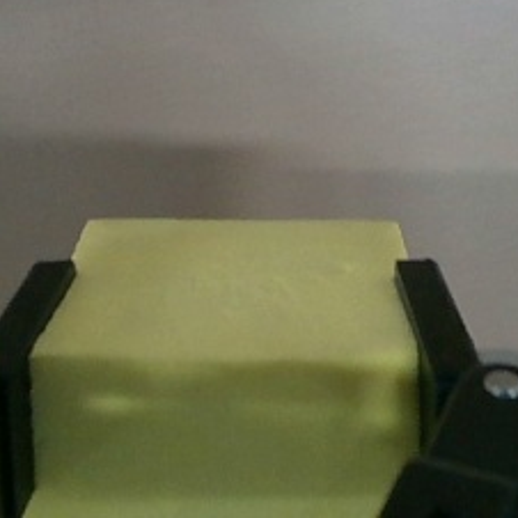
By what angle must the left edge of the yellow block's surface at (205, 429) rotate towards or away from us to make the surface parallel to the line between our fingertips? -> Turn it away from us by 3 degrees
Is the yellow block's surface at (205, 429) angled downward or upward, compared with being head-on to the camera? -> Down
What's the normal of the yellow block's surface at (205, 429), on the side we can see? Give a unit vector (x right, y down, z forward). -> (0.02, 0.39, -0.92)
